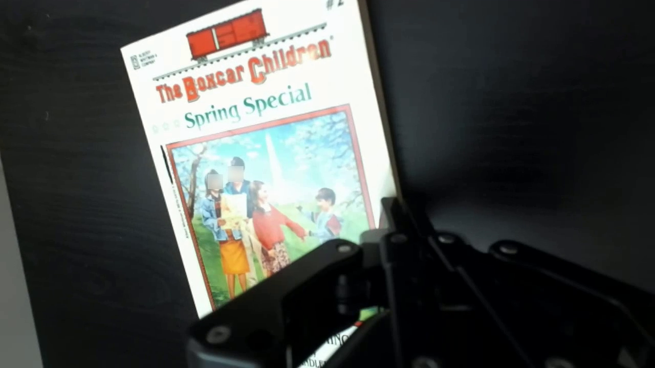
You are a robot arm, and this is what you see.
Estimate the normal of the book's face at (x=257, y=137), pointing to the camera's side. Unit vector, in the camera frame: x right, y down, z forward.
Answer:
x=-0.37, y=0.21, z=-0.91
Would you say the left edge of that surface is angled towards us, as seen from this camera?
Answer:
No.
